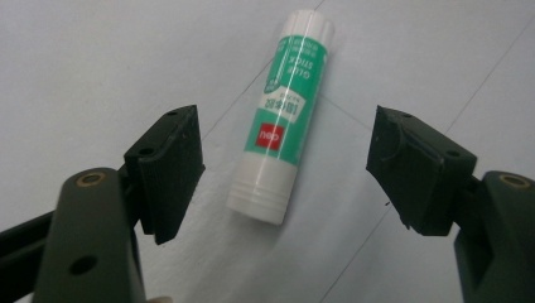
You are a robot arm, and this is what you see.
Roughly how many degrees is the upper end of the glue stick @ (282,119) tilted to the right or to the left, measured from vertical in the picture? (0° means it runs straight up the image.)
Right by 16°

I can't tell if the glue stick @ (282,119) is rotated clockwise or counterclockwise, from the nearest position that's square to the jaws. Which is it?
CW

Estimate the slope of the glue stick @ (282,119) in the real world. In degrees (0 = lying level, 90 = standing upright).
1°

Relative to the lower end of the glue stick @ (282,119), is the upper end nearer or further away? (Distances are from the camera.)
Further away

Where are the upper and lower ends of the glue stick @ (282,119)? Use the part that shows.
(313,10) and (254,218)

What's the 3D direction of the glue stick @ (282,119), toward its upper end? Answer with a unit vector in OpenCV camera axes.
[0.27, -0.95, 0.15]

